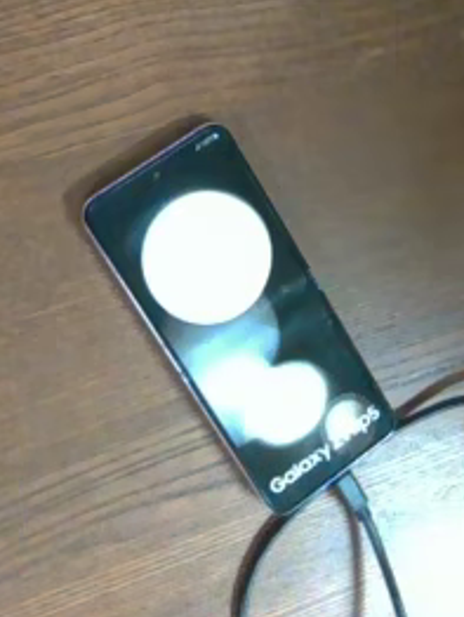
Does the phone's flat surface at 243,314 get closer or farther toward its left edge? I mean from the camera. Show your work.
Normal (right, down, forward): (0.31, 0.19, -0.93)
Result: Closer
